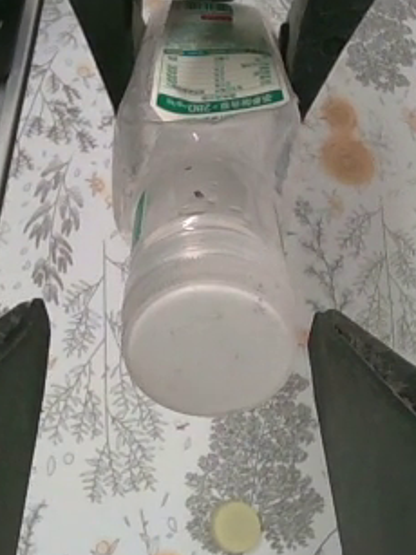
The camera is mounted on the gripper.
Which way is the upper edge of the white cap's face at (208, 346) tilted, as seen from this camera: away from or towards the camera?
towards
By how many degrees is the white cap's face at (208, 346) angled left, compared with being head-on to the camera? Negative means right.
-3
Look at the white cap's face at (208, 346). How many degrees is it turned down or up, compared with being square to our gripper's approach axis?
up by 21 degrees
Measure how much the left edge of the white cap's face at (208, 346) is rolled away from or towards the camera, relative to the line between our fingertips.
towards by 1 degree
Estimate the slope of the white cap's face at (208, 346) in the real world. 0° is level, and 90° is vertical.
52 degrees
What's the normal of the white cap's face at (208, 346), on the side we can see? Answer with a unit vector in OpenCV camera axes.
x=0.05, y=0.53, z=-0.84
